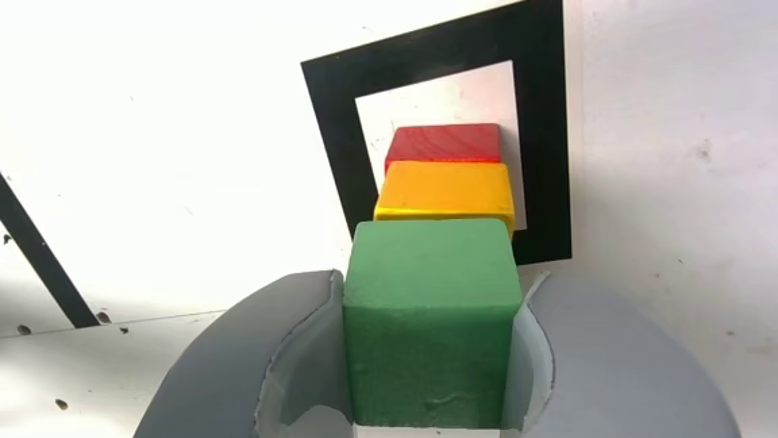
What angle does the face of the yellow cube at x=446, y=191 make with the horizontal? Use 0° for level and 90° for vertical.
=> 88°.
